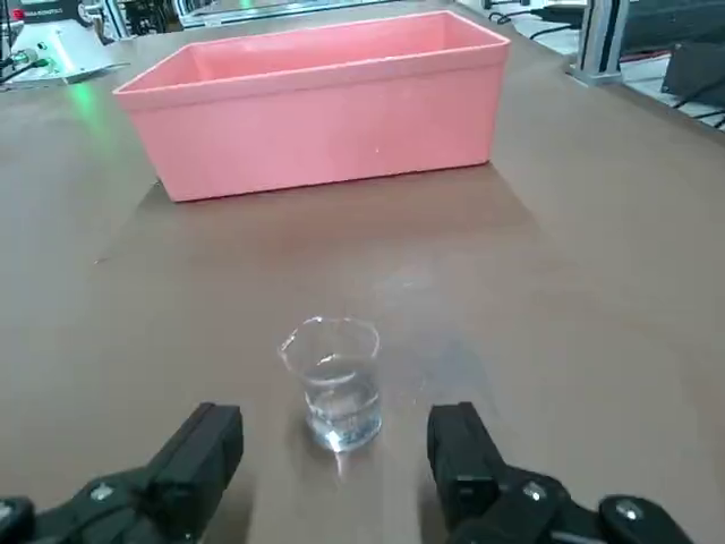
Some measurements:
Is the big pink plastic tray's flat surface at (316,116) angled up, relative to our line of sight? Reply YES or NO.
NO
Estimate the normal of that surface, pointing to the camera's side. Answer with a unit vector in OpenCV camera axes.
x=0.07, y=0.66, z=-0.74
